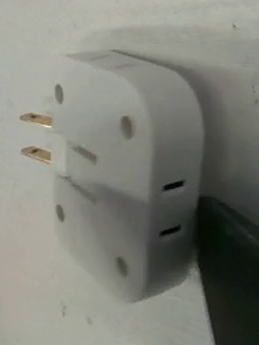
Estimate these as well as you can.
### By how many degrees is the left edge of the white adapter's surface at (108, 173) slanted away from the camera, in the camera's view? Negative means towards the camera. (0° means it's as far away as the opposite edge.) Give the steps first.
Normal (right, down, forward): x=-0.78, y=0.19, z=-0.59
Result: 55

